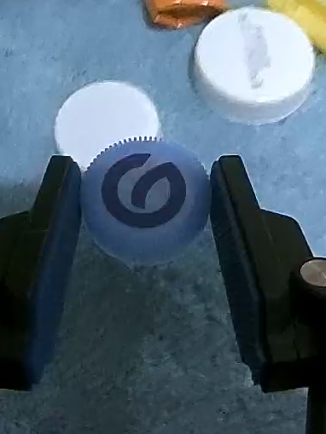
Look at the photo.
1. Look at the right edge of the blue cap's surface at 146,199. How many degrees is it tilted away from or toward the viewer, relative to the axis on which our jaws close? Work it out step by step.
Normal (right, down, forward): x=-0.06, y=-0.29, z=-0.95
Line between the fingertips: x=1.00, y=-0.01, z=0.04
Result: toward the viewer by 6 degrees
